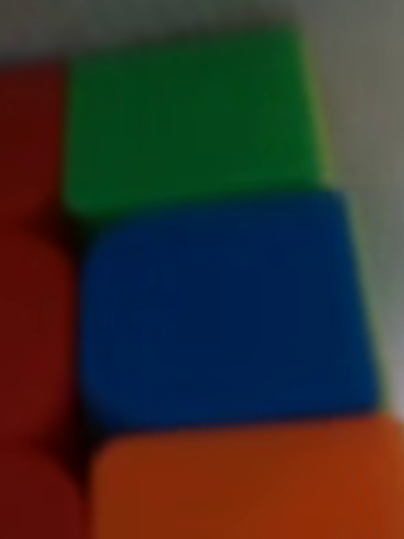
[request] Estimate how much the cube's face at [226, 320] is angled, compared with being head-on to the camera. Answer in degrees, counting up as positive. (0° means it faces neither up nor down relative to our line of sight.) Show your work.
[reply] Normal (right, down, forward): (-0.08, -0.69, -0.72)
Result: 42
